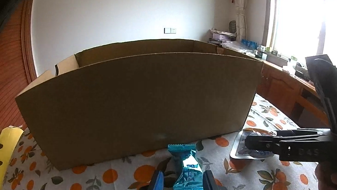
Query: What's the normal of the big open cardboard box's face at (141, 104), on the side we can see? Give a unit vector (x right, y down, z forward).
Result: x=0.28, y=0.46, z=-0.84
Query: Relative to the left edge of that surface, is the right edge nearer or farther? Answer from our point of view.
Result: Farther
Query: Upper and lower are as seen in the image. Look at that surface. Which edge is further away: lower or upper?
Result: The lower edge
